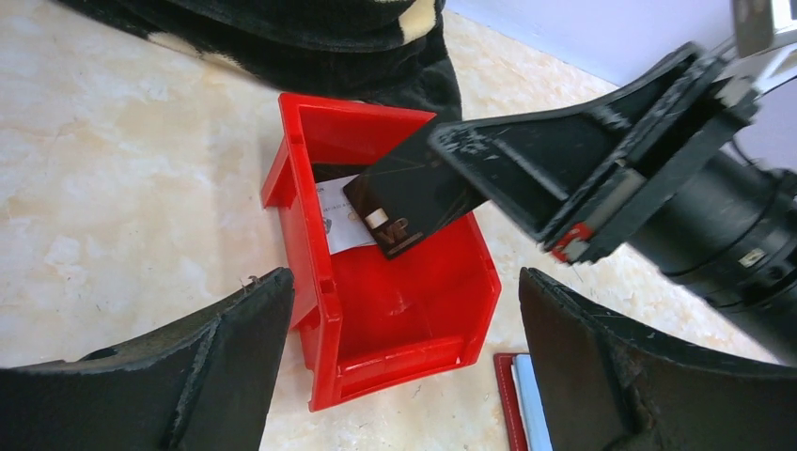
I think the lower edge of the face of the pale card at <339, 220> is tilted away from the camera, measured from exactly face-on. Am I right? no
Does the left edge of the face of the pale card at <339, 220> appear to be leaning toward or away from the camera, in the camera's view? toward the camera
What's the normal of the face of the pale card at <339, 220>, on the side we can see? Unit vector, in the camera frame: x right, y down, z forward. (0.49, -0.43, -0.76)
